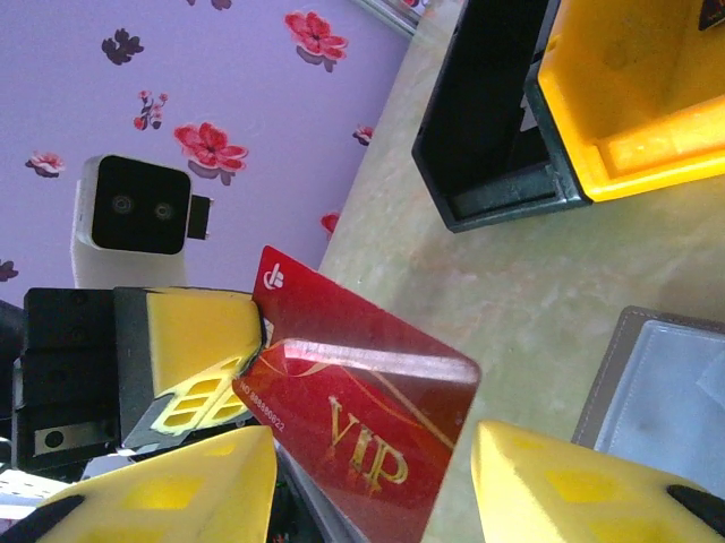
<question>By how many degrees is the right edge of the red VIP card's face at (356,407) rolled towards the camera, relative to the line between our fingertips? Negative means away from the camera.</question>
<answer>43</answer>
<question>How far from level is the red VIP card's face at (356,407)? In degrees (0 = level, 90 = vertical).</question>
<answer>28°</answer>
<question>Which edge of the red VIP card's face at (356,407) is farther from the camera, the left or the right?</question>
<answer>the left edge</answer>
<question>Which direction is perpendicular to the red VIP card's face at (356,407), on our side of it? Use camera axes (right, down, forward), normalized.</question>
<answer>[-0.70, -0.07, -0.71]</answer>
